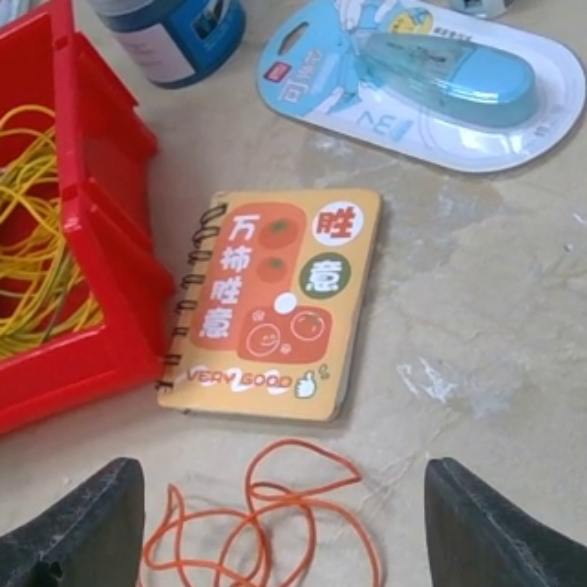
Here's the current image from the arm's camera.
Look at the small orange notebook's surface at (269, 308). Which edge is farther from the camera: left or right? Left.
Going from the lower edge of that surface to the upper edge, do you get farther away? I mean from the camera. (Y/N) Y
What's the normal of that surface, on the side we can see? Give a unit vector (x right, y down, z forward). [-0.35, -0.49, -0.80]
